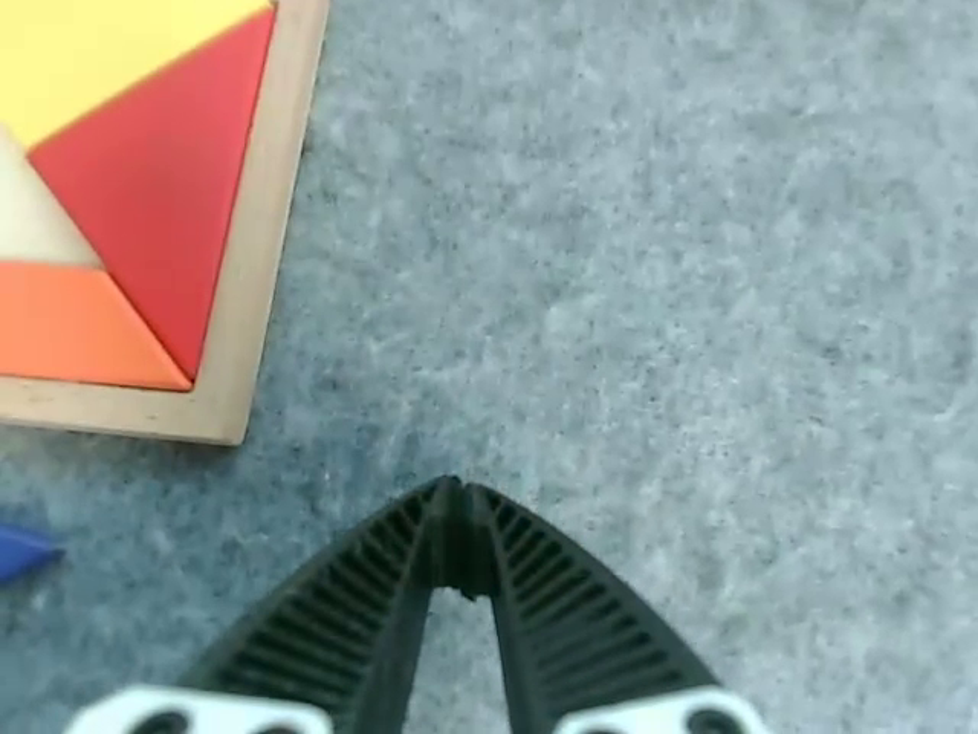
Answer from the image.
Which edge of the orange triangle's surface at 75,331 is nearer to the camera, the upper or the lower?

The lower edge.

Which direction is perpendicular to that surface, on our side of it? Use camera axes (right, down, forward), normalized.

[0.01, -0.26, -0.97]

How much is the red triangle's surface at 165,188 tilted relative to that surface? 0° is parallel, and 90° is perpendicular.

2 degrees.

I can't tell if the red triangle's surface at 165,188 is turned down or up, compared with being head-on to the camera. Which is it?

Up.

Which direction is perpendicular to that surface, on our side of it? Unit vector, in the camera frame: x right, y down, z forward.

[0.03, -0.27, -0.96]

